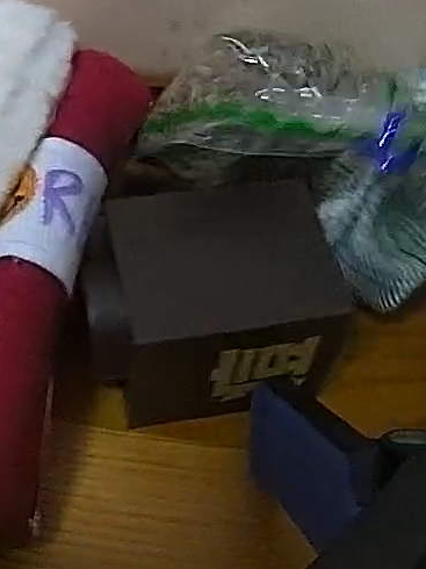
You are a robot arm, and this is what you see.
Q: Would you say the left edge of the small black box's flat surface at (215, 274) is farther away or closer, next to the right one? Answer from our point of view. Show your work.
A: Normal (right, down, forward): x=0.12, y=-0.58, z=-0.81
Result: Closer.
